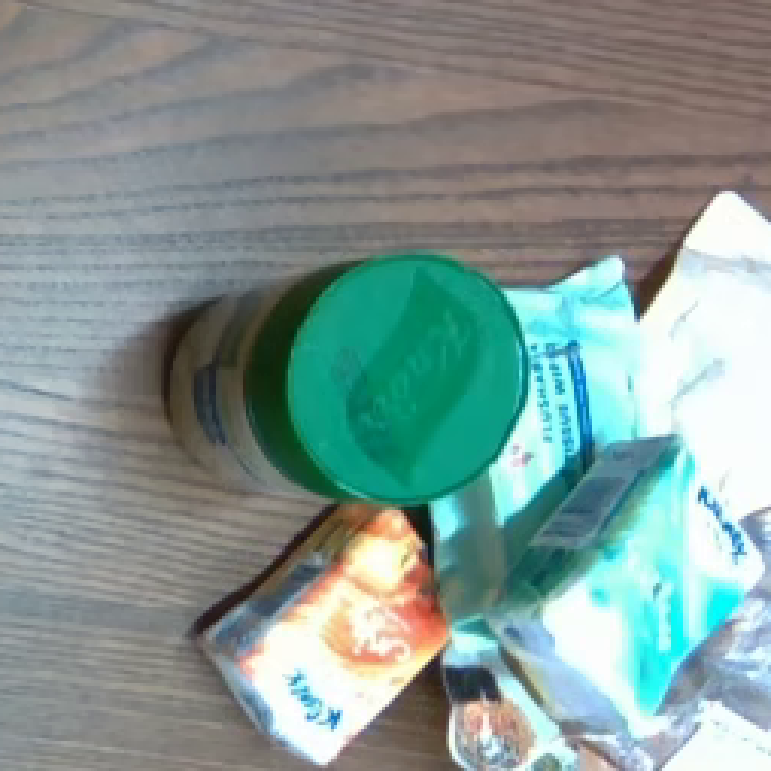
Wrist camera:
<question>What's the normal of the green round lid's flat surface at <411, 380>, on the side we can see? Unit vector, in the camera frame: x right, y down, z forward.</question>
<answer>(0.50, -0.03, -0.87)</answer>
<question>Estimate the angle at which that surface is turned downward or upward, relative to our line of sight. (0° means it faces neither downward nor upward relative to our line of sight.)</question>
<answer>2° up</answer>
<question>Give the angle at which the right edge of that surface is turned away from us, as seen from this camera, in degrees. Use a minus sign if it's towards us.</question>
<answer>31</answer>
